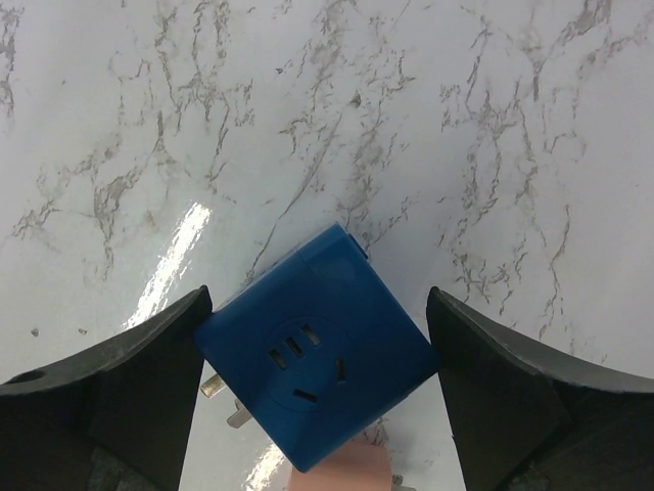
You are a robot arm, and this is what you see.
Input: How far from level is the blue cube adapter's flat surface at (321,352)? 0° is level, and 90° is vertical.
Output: 2°
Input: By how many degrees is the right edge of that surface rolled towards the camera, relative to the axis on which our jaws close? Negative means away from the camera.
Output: 0
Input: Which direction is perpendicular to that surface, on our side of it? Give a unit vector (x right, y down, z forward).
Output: [0.01, 0.02, -1.00]
